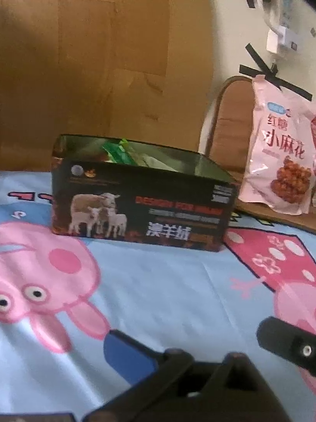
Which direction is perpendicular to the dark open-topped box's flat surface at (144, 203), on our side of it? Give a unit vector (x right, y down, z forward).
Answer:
(0.23, 0.43, -0.88)
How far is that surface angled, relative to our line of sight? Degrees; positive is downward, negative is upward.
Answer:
24
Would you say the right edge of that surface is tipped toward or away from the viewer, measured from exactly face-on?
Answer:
away from the viewer
